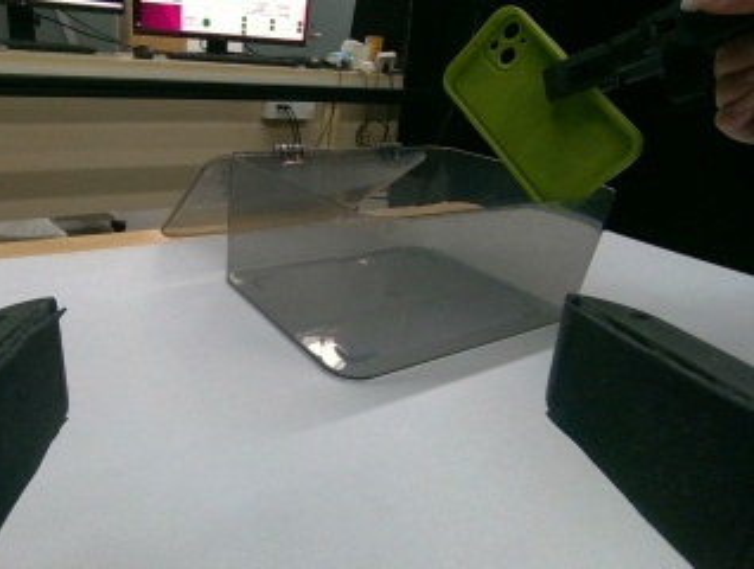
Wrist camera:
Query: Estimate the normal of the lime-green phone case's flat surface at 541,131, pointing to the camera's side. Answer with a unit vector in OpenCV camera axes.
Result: x=-0.65, y=0.05, z=-0.76
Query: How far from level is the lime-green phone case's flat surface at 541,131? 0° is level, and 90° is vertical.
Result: 82 degrees
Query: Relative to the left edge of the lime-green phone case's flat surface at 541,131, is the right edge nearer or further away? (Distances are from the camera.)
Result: nearer
